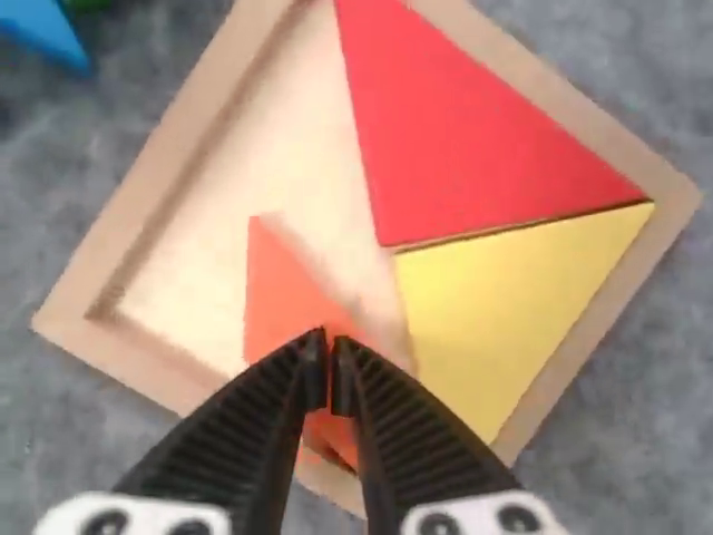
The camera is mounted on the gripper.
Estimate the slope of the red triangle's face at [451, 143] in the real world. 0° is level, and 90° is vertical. 1 deg.
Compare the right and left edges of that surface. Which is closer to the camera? The left edge.
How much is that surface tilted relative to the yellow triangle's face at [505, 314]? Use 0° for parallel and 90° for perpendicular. 2 deg.
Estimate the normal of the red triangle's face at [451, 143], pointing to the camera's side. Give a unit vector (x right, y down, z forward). x=0.11, y=0.11, z=-0.99
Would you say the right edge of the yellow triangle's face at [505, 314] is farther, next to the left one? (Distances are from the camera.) Yes.
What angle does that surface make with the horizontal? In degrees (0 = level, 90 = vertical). 1 deg.
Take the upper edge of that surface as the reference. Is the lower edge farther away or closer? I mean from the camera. Farther away.
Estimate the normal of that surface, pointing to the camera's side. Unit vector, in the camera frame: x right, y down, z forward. x=0.09, y=0.14, z=-0.99
